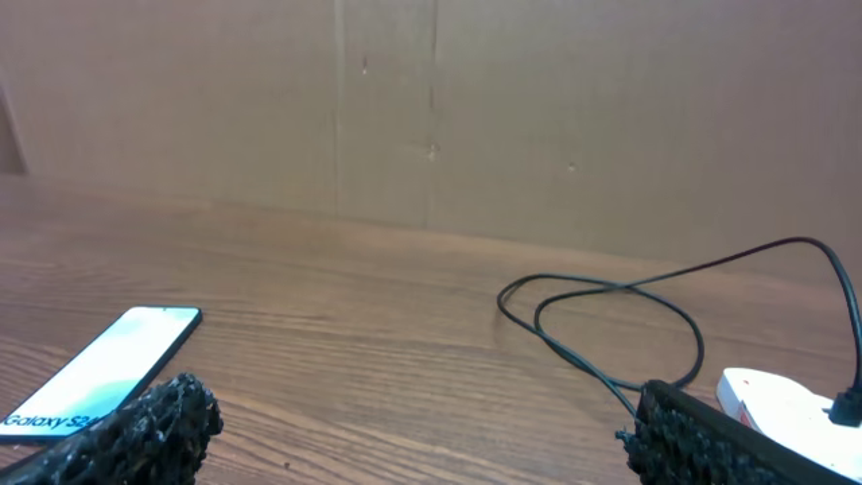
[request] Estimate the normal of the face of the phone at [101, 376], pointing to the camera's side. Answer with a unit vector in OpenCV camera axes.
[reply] (0.01, -0.91, -0.42)
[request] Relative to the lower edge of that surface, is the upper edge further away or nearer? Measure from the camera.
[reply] further away
